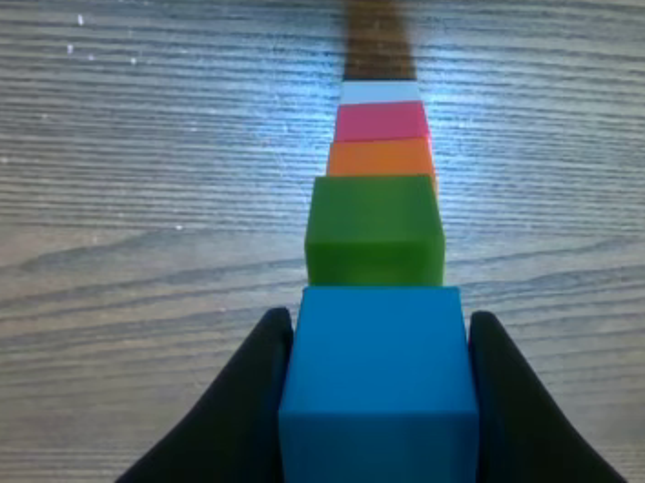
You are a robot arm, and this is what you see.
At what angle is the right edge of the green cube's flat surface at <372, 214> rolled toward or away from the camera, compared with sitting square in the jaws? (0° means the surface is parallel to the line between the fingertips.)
toward by 4°
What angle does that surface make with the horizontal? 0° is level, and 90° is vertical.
86°
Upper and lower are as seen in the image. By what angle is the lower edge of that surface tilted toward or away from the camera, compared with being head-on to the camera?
toward by 55°
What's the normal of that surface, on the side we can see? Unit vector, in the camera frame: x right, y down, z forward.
[-0.11, -0.79, -0.60]
